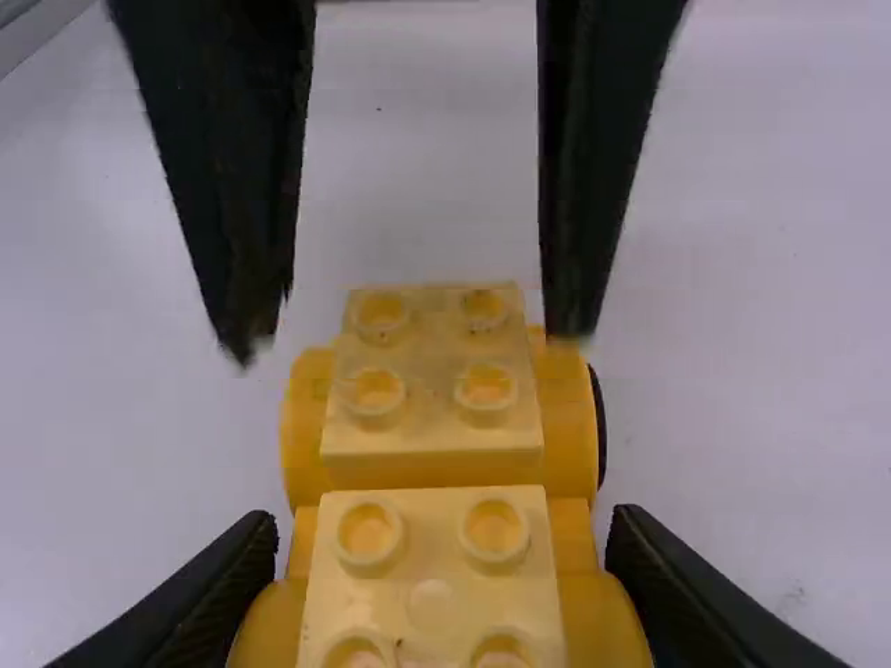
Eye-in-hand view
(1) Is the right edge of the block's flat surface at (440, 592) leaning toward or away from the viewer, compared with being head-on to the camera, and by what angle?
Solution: 3 degrees toward
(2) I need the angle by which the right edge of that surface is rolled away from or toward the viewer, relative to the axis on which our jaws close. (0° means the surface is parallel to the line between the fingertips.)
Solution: 1 degree toward
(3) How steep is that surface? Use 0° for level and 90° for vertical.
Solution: 3 degrees
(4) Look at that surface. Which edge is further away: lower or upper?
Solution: upper
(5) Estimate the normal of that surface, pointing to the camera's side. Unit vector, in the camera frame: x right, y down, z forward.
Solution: x=-0.04, y=-0.69, z=-0.73
